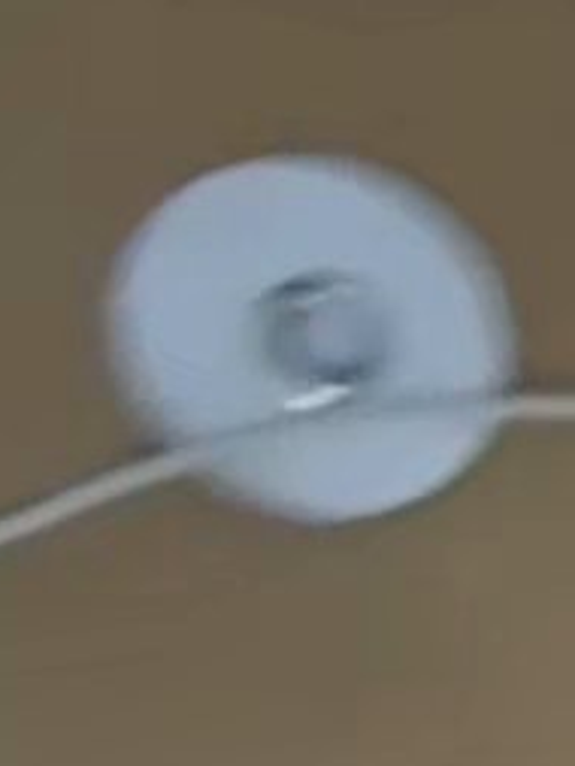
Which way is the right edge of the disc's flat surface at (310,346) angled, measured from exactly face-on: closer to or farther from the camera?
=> closer
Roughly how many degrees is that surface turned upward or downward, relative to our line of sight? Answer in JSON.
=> {"direction": "up", "degrees": 13}
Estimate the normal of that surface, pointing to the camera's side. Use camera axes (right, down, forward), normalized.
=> [-0.18, -0.21, -0.96]
